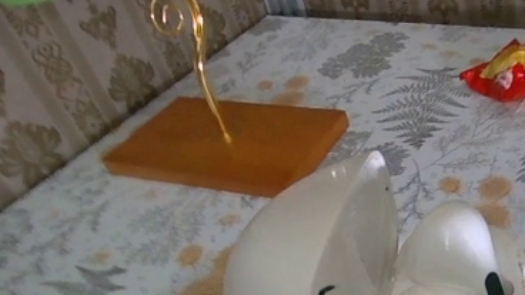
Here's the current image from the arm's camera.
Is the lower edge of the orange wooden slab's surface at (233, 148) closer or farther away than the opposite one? closer
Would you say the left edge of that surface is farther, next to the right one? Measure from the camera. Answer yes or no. yes
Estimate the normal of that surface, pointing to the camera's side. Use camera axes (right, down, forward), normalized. (-0.30, -0.79, -0.53)
